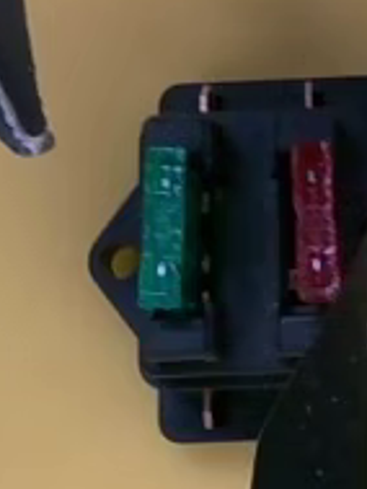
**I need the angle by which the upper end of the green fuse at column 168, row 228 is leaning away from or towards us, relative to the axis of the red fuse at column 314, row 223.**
1° away

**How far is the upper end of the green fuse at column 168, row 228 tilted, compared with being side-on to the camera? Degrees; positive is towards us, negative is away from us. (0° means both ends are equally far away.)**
-8

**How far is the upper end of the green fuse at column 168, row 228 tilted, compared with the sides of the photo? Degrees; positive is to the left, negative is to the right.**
1

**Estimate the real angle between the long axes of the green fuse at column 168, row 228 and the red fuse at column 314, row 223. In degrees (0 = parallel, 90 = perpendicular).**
1°

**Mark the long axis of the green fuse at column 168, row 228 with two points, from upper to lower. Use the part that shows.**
column 168, row 145 and column 169, row 312

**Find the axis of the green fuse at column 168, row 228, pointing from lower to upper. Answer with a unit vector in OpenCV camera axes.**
x=-0.02, y=-0.99, z=0.13

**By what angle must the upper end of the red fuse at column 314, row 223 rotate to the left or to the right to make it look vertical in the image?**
Turn it 2° right

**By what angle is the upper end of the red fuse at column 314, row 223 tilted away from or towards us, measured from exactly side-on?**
7° away

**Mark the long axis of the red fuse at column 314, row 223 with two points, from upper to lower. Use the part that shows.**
column 311, row 143 and column 317, row 304

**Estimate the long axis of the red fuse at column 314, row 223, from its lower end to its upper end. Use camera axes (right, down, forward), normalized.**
x=-0.02, y=-0.99, z=0.11

